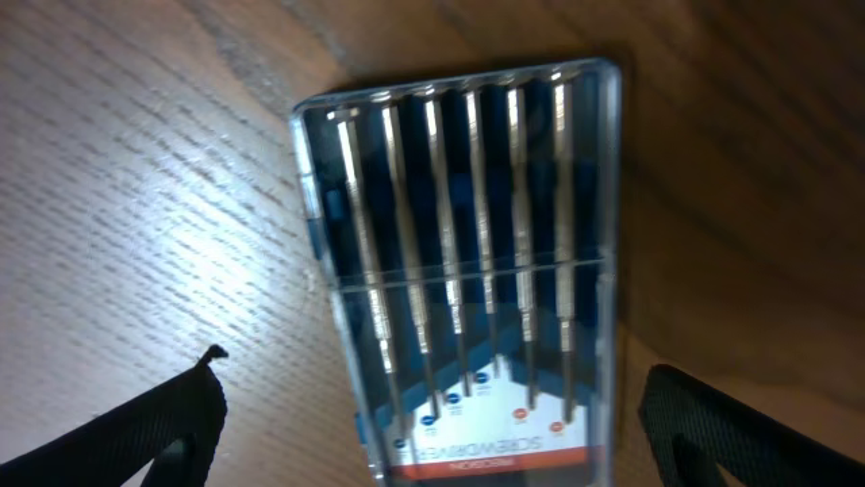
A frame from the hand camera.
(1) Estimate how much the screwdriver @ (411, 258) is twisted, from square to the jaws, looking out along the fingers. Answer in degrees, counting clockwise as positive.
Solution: -7
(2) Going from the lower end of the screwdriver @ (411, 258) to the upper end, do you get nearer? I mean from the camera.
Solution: yes
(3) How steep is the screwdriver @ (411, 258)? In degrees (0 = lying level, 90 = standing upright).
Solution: 2 deg
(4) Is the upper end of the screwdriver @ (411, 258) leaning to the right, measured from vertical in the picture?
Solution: no
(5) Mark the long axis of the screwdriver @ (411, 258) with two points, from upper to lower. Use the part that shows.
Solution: (387, 103) and (436, 417)
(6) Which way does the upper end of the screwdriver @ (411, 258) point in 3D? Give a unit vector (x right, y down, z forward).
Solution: (-0.12, -0.91, -0.39)
